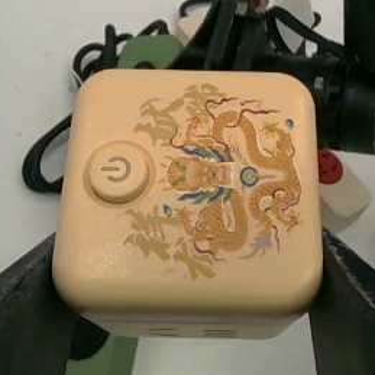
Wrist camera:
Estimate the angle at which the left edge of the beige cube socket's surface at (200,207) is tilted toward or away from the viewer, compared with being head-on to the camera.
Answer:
1° away
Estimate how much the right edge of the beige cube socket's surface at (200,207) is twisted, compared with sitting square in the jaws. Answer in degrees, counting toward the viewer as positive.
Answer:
-1
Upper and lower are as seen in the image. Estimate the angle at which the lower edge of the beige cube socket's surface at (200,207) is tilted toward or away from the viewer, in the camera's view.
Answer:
11° toward
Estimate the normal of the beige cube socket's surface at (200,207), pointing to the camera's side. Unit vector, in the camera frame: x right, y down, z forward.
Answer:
x=-0.04, y=-0.23, z=-0.97
